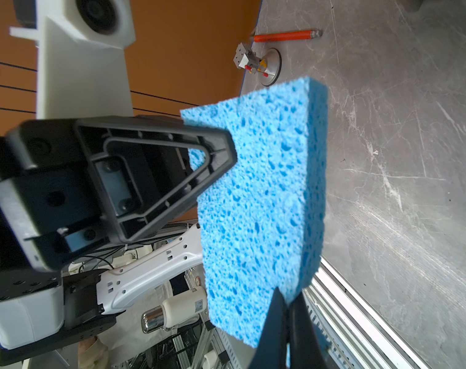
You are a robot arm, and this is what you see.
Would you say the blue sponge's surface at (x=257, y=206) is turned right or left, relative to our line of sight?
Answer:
Left.
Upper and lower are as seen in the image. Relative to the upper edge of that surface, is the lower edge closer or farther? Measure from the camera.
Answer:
Farther.
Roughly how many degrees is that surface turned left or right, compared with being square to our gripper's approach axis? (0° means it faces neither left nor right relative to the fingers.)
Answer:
Left by 34°.
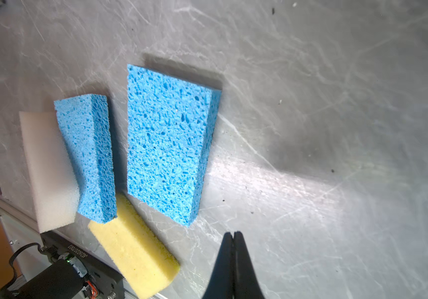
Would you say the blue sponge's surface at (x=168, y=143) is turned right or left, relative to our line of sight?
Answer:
Left.
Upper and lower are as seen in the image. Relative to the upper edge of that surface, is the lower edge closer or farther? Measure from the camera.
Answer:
Farther.
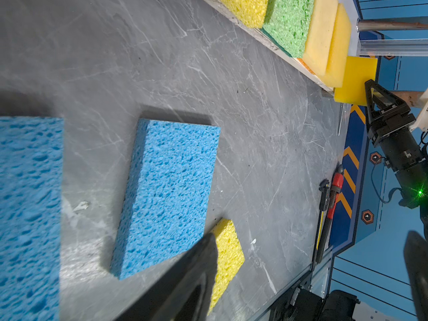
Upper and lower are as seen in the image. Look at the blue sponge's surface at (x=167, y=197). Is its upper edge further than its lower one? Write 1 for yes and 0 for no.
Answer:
0
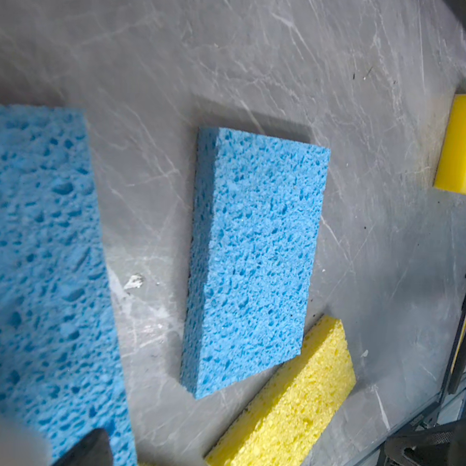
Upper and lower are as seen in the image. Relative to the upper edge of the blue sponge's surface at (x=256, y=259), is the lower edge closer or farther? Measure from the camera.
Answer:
Farther.
